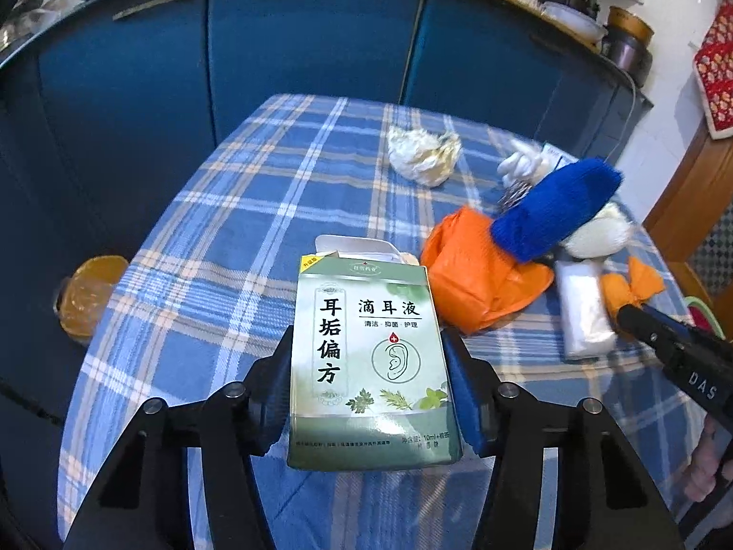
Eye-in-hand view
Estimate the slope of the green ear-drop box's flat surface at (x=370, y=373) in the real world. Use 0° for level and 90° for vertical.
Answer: 1 degree
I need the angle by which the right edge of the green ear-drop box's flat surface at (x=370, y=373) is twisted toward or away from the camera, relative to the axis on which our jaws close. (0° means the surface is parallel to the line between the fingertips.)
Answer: away by 8 degrees
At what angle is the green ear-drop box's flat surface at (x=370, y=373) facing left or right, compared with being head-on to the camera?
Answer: right by 9 degrees
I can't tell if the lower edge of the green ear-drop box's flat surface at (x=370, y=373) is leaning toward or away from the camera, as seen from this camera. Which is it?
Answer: toward
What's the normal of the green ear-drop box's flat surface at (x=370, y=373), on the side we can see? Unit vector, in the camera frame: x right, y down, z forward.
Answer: x=0.13, y=-0.60, z=-0.79
